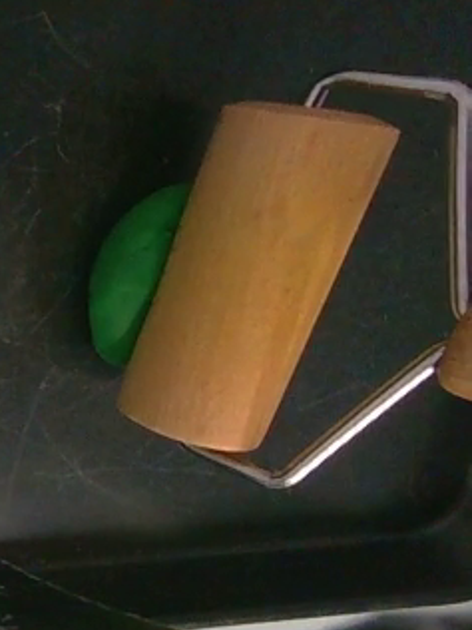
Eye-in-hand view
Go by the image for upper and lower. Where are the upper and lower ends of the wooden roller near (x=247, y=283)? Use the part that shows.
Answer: (x=314, y=108) and (x=187, y=443)
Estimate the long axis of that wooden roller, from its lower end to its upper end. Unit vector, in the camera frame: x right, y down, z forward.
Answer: x=0.28, y=-0.94, z=-0.19
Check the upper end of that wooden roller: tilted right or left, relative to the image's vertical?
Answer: Right
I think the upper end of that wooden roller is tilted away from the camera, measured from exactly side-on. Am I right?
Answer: No
